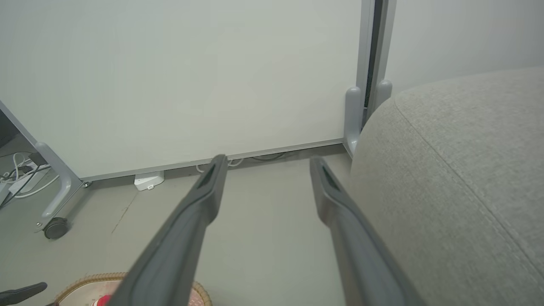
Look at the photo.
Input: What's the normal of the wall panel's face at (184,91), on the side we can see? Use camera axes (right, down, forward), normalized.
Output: x=0.05, y=0.62, z=-0.78
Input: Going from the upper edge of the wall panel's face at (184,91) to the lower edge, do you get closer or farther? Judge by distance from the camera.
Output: Farther
